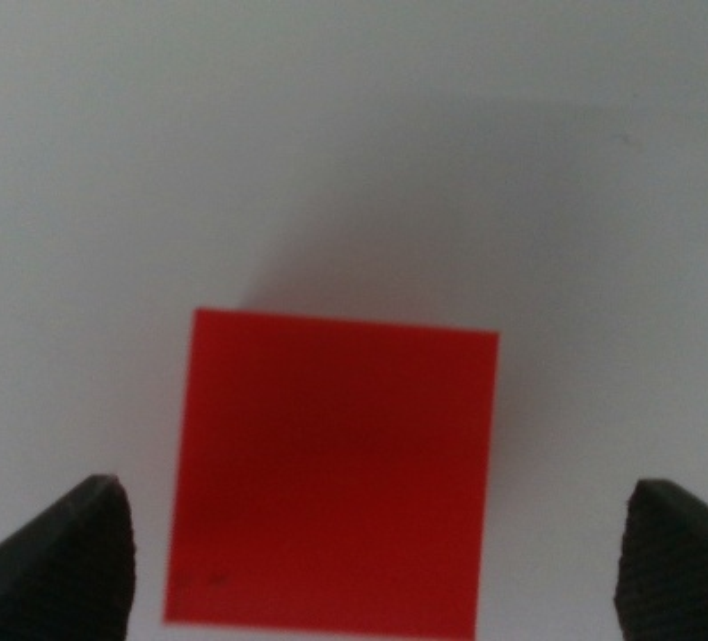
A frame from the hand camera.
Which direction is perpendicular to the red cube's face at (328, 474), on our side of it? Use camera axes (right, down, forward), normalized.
[0.07, -0.08, -0.99]
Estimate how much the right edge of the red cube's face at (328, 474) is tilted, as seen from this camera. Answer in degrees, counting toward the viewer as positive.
-2
